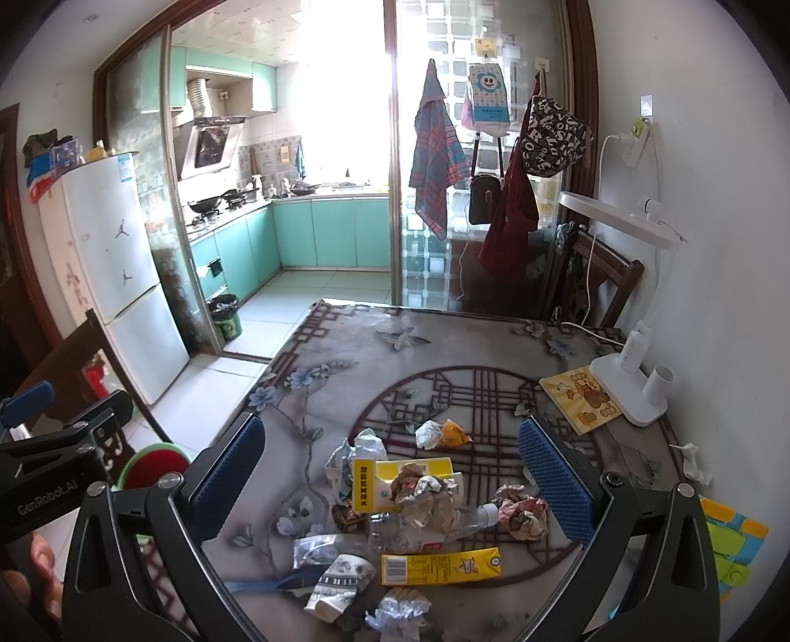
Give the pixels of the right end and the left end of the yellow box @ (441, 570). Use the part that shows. (500, 562) and (381, 572)
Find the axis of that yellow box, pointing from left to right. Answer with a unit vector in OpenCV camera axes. (1.00, -0.02, 0.00)
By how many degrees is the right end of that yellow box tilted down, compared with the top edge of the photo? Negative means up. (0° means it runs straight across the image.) -5
